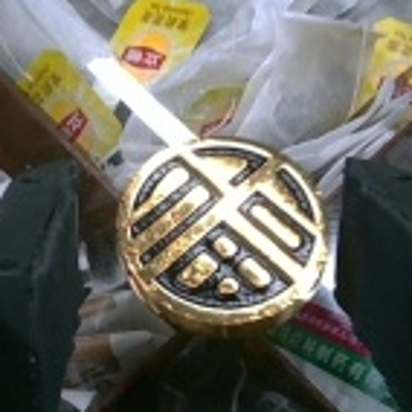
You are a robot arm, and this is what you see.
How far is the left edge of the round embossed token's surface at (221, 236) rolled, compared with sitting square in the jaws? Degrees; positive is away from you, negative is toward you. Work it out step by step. Normal (right, down, forward): [0.02, -0.50, -0.87]
Line between the fingertips: [1.00, 0.00, 0.09]
Result: 3
